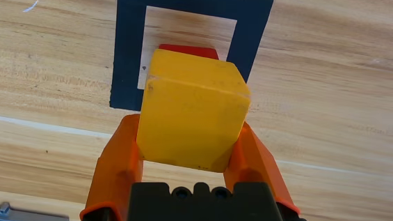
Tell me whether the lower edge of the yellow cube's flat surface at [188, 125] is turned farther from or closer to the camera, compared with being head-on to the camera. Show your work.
Normal (right, down, forward): (0.08, 0.47, -0.88)
Result: farther from the camera
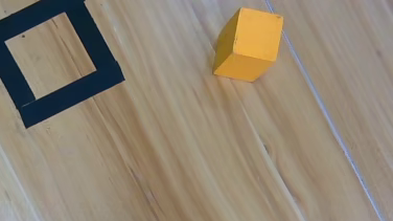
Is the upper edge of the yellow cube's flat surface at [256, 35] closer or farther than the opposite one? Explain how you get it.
Normal (right, down, forward): (0.33, -0.33, -0.88)
Result: farther
